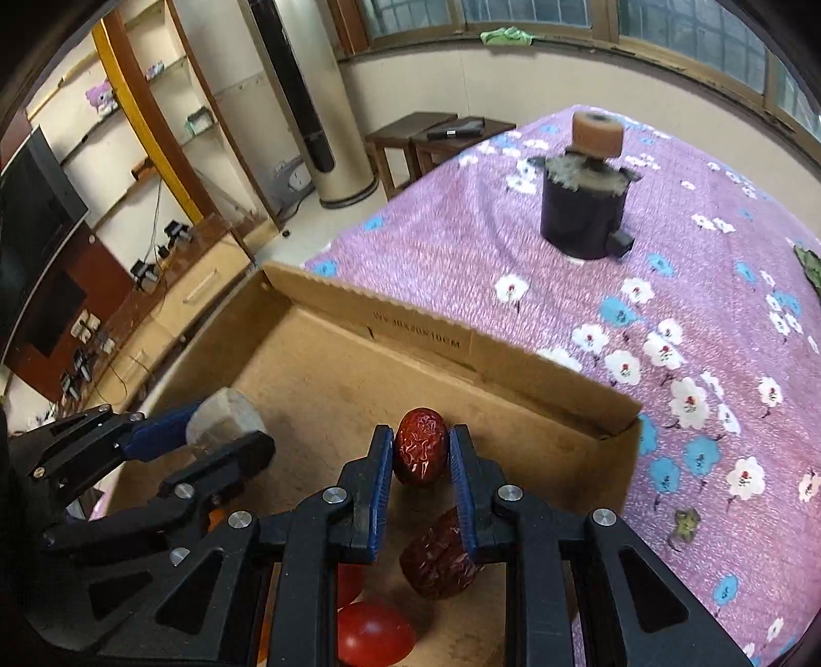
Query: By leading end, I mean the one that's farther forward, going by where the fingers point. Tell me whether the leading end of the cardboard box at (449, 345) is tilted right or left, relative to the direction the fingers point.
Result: Left
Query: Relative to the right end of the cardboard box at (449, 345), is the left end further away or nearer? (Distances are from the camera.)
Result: Further away
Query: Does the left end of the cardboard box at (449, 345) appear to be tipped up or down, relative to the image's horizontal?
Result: Up
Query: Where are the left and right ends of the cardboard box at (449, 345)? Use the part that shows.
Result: (261, 270) and (634, 425)
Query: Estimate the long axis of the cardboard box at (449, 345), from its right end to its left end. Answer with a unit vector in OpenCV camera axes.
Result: x=-0.85, y=-0.35, z=0.38
